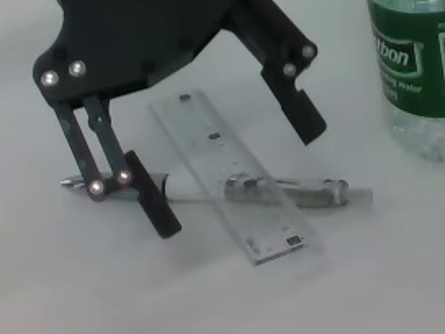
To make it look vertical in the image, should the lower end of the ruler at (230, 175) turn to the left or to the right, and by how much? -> turn it left by 37 degrees
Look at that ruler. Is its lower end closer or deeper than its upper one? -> closer
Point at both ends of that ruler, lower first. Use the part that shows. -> (295, 260) and (167, 92)
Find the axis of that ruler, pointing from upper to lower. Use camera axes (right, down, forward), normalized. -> [0.39, 0.50, -0.78]
